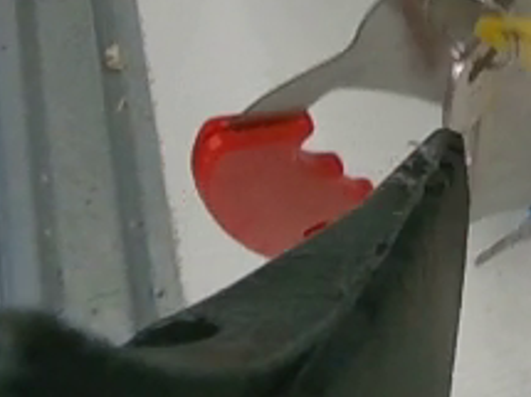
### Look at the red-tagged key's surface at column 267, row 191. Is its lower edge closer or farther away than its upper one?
farther away

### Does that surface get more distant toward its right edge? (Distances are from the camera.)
yes

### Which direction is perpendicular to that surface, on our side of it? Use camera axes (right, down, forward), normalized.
x=0.17, y=0.79, z=-0.59

